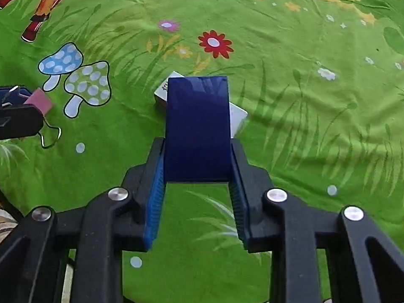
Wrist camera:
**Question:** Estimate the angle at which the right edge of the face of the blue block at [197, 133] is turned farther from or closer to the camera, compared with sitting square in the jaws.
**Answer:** closer by 4°

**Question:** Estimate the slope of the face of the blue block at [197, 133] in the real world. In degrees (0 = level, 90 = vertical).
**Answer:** 12°

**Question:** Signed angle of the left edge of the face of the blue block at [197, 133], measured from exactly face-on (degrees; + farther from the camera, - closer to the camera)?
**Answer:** 3

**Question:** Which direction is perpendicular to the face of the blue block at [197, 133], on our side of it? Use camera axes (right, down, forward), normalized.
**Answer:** x=-0.04, y=-0.06, z=-1.00

